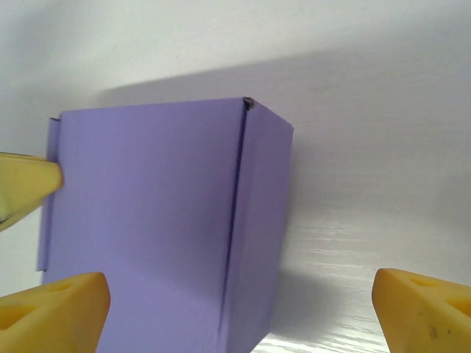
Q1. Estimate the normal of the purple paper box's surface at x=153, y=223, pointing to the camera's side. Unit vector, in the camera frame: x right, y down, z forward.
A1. x=-0.53, y=-0.02, z=-0.85

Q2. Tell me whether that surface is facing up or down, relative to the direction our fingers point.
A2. Up.

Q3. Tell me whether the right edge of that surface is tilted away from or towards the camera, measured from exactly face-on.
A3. Towards the camera.

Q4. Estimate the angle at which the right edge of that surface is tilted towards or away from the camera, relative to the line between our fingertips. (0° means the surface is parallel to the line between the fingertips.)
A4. 31° towards the camera.

